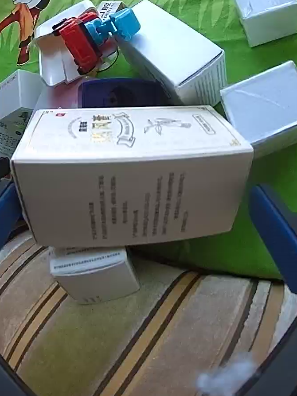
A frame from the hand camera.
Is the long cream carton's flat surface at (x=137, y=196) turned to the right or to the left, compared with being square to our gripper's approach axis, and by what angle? 7° to the right
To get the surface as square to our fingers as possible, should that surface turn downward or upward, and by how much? Turn it 5° upward
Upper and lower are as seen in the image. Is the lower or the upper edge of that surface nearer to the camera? The upper edge
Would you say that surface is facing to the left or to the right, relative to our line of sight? To the right
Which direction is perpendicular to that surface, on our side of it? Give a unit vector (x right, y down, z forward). x=0.17, y=0.64, z=-0.75
